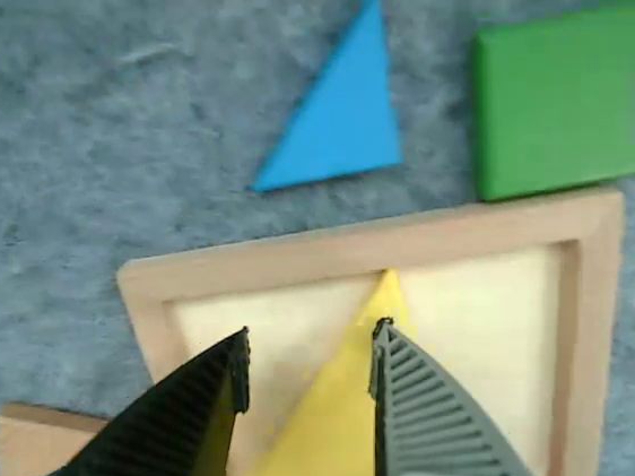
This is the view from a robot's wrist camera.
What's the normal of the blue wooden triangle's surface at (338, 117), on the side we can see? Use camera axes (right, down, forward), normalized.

[0.03, 0.37, -0.93]

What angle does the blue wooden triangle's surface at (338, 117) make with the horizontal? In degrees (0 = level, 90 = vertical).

1 deg

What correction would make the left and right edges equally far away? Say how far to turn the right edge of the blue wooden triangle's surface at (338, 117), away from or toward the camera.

turn it toward the camera by 4 deg

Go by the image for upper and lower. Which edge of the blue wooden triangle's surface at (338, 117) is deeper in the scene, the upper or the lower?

lower

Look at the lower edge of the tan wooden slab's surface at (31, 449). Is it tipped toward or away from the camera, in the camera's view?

away

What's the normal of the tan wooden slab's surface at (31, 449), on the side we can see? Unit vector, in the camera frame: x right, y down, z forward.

[0.08, 0.31, -0.95]

